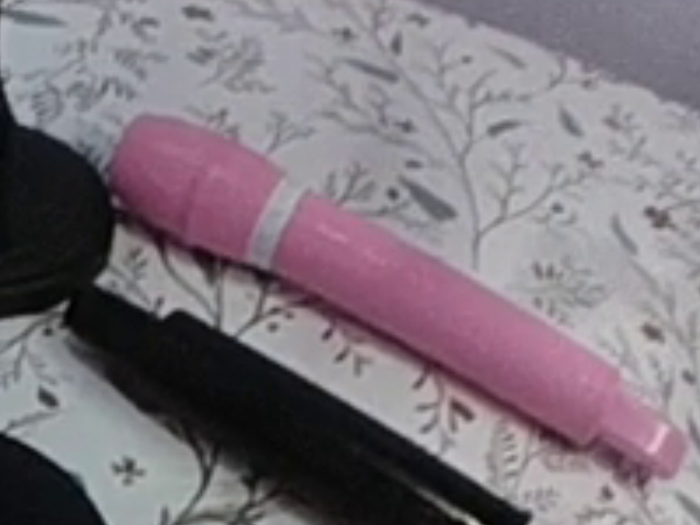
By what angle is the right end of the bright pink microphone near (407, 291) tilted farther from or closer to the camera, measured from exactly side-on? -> 1 deg closer to the camera
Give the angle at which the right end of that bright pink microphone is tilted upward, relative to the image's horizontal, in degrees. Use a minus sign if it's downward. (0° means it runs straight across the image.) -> -29
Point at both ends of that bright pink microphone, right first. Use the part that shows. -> (683, 461) and (119, 148)
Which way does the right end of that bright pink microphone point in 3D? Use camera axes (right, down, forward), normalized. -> x=0.89, y=0.45, z=-0.06
